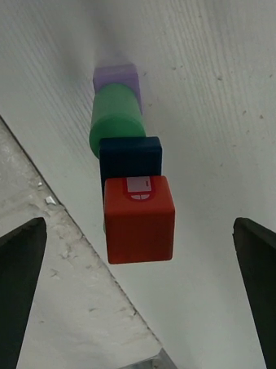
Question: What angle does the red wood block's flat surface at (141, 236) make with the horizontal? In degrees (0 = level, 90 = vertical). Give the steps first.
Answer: Normal (right, down, forward): x=0.07, y=0.51, z=-0.86
Up: x=0.09, y=0.53, z=-0.84
Result: 2°

